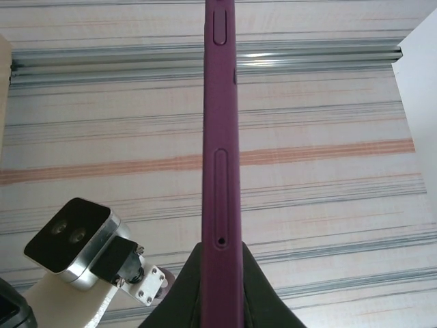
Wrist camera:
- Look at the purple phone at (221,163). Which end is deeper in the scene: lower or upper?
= Upper.
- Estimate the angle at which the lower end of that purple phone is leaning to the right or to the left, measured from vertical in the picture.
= Right by 1°.
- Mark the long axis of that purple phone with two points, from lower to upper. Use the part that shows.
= (223,327) and (218,0)
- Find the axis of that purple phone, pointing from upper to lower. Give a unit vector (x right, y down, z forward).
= [0.01, 0.96, -0.29]
